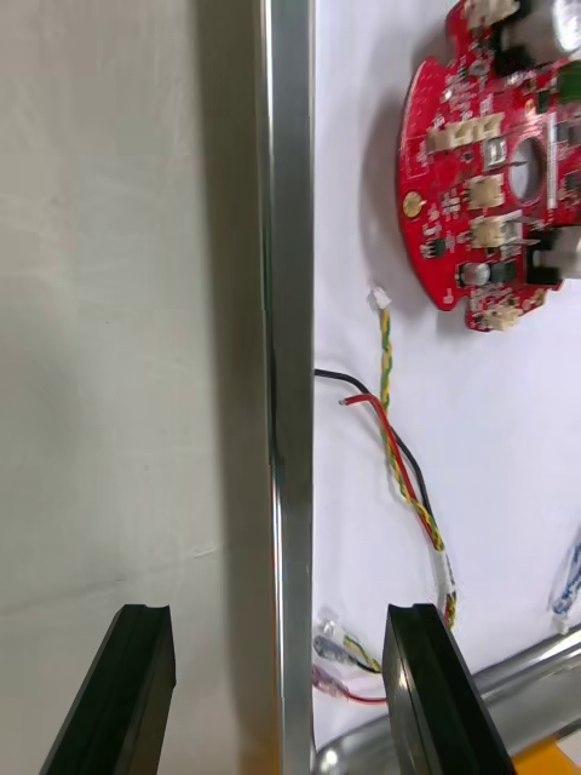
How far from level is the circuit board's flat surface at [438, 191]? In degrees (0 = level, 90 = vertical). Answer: 5°
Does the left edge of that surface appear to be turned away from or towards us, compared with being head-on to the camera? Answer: towards
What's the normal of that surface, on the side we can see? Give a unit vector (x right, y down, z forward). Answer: [0.32, 0.30, -0.90]
